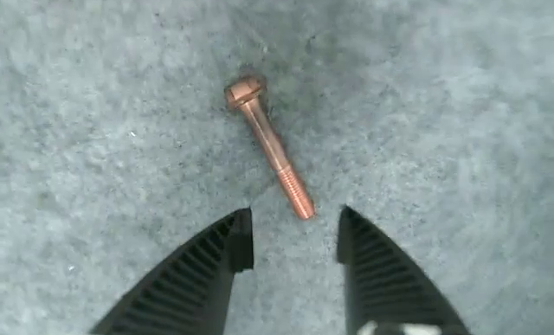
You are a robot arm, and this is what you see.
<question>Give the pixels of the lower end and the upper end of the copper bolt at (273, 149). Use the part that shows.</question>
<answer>(309, 218) and (236, 80)</answer>
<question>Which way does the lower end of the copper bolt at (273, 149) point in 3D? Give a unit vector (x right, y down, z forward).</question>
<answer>(0.45, 0.85, 0.28)</answer>
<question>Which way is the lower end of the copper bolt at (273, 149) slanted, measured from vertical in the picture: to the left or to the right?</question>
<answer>to the right</answer>
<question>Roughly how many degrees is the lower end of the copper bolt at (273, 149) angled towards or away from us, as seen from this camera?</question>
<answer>14 degrees away from us</answer>
